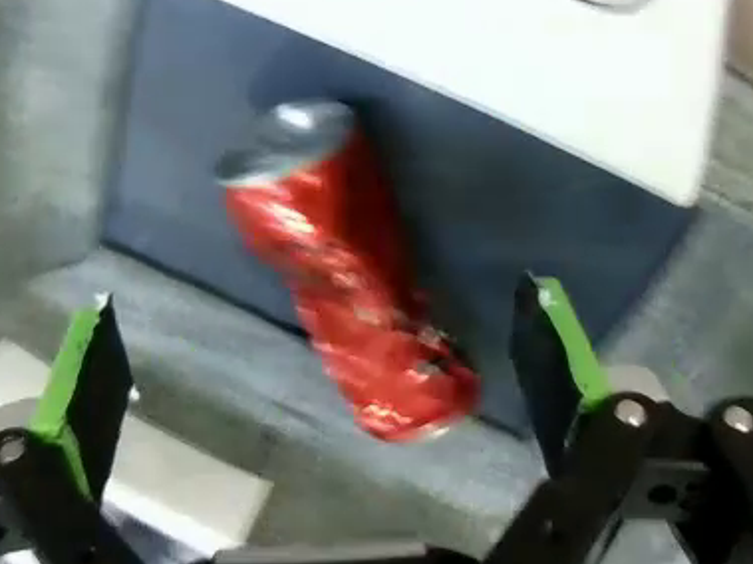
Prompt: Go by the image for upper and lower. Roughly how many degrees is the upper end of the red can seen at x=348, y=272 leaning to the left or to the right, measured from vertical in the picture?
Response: 24 degrees left

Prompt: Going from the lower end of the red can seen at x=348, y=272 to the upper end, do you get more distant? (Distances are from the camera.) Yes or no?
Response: no

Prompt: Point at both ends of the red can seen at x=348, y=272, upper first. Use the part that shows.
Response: x=275, y=108 and x=422, y=437

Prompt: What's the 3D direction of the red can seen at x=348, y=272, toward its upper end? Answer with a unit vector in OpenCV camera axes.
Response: x=-0.33, y=-0.76, z=-0.57

